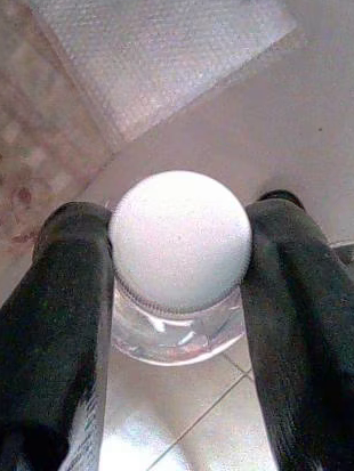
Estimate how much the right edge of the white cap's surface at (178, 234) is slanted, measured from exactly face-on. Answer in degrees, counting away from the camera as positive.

0

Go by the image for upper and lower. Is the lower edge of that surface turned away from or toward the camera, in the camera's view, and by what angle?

toward the camera by 9 degrees

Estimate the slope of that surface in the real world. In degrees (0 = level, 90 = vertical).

22 degrees

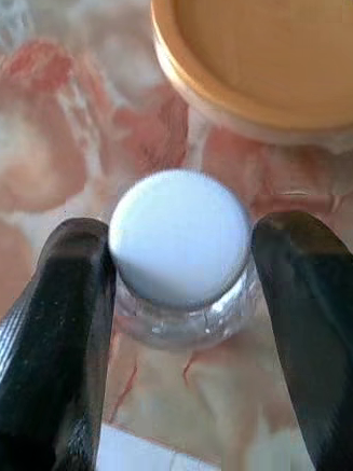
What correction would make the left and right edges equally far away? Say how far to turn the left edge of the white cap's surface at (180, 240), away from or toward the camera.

turn it away from the camera by 2 degrees

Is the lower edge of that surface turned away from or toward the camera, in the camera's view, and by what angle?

toward the camera by 17 degrees

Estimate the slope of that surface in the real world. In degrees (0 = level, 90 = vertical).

8 degrees

